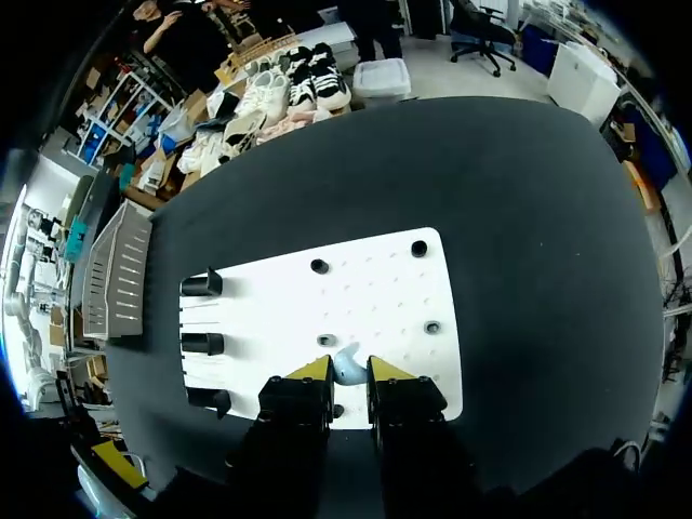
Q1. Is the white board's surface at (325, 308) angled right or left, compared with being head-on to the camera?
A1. Left

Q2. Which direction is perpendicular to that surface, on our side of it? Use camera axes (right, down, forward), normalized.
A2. x=-0.25, y=-0.26, z=-0.93

